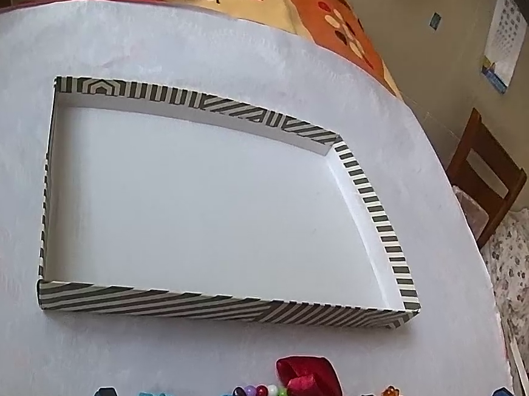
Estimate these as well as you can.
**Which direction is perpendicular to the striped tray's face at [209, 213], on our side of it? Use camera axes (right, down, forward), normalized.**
(0.47, -0.65, -0.60)

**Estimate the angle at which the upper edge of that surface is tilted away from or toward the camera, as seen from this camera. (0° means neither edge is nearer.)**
away by 42°

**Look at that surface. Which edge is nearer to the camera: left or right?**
left

